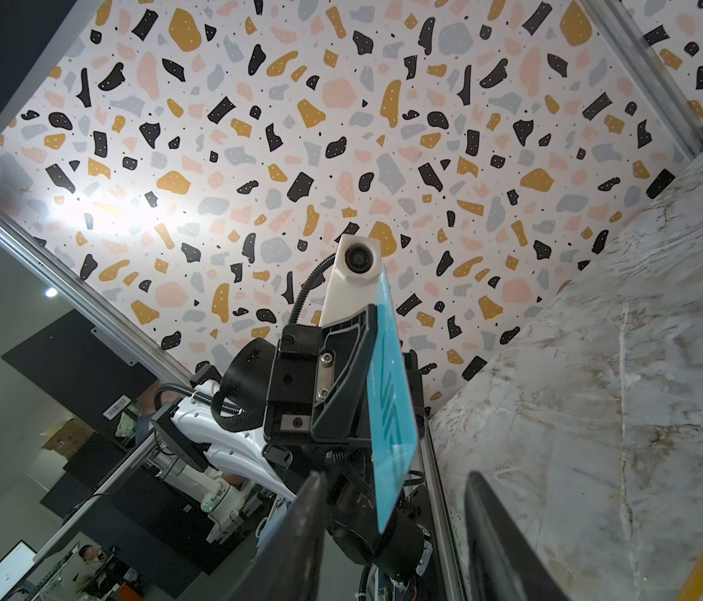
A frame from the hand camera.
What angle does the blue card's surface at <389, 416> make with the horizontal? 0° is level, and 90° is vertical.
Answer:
36 degrees.
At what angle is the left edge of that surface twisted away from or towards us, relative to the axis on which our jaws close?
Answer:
Away from us by 74 degrees.
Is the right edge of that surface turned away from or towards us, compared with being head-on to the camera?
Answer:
Towards us.
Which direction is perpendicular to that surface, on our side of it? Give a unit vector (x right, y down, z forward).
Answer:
[-0.98, -0.13, -0.12]
